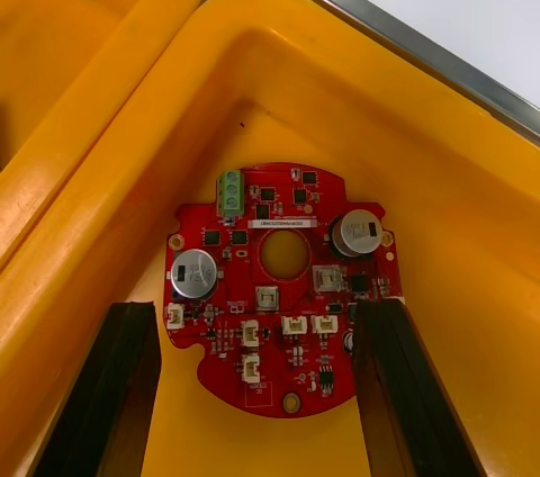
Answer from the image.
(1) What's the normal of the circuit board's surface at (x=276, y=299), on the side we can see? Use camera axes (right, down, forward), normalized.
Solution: [0.09, -0.14, -0.99]
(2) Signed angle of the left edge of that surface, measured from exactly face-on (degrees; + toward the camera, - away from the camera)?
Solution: 6
